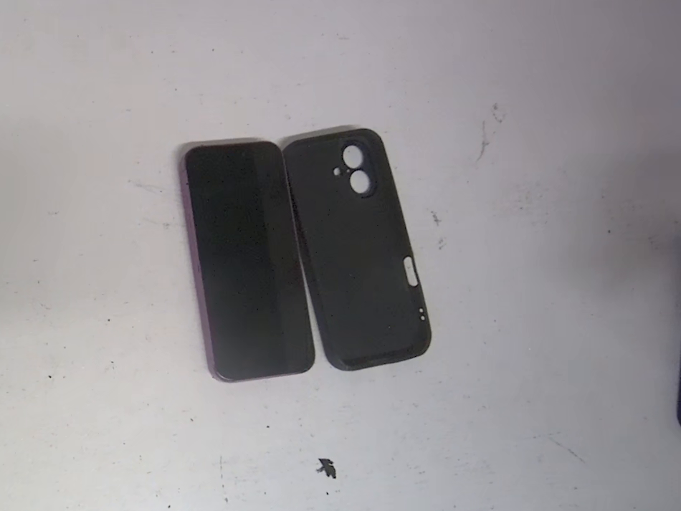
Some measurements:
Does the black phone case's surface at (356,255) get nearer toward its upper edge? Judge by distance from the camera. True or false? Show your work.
Normal (right, down, forward): [0.63, -0.25, -0.74]
Result: false
